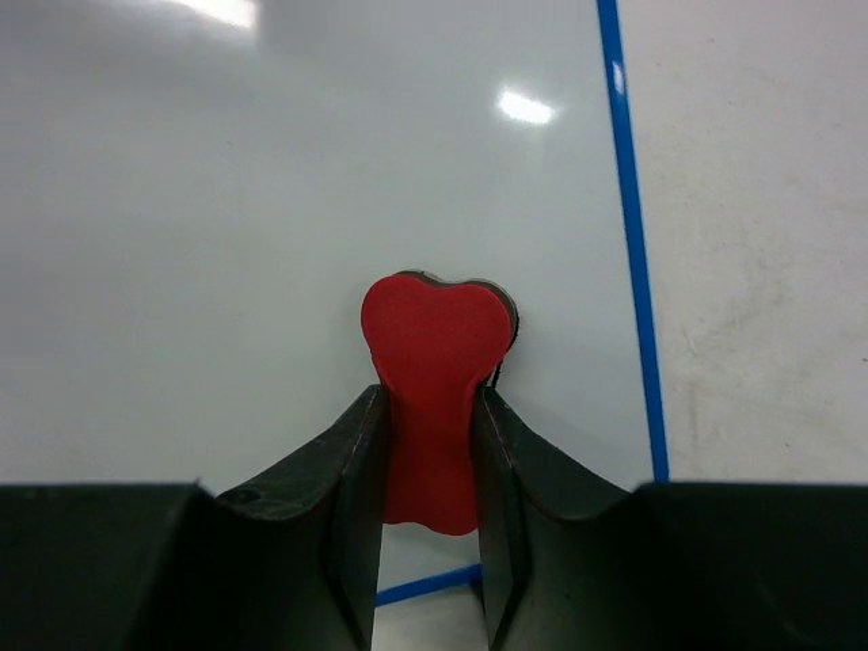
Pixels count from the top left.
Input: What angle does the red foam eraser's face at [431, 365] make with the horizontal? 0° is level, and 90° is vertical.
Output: 31 degrees
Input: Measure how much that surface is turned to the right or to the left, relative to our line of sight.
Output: left by 9 degrees
